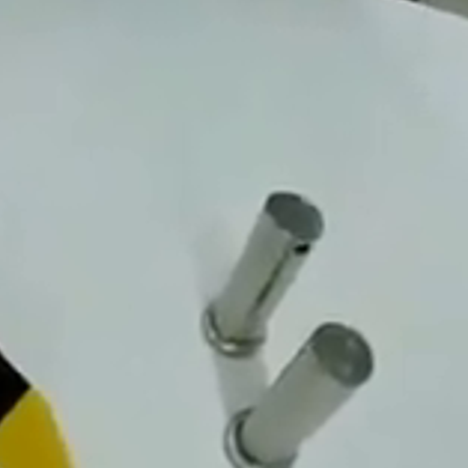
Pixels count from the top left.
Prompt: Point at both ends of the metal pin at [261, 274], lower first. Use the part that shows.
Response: [217, 350] and [304, 197]

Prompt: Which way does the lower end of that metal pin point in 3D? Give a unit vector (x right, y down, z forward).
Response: [-0.32, 0.66, 0.68]

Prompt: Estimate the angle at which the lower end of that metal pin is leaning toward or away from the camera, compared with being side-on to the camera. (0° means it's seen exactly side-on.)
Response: 46 deg away

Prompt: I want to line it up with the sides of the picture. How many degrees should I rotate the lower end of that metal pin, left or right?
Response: turn it 29 deg right

